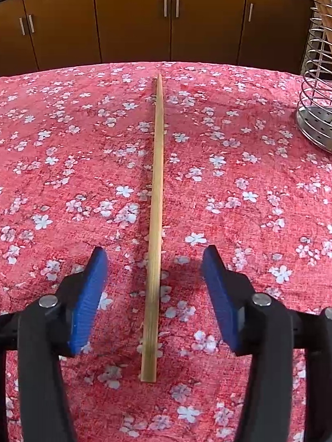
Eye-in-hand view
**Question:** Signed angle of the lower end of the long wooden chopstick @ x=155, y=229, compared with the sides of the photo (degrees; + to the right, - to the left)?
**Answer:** -2

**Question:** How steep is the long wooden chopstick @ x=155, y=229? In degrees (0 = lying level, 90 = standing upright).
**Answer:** 0°

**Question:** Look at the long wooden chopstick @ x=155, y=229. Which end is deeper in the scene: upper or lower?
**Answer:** the upper end

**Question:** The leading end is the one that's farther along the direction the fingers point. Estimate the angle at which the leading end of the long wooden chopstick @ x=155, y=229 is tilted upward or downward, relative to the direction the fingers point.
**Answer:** 36° upward

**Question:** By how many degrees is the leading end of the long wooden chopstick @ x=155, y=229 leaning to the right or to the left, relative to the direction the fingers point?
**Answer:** 3° to the right

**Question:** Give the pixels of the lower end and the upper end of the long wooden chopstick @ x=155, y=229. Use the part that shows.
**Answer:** x=148, y=383 and x=161, y=74

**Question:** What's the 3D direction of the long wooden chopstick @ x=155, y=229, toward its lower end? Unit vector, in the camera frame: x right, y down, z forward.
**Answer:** x=-0.01, y=0.85, z=-0.52

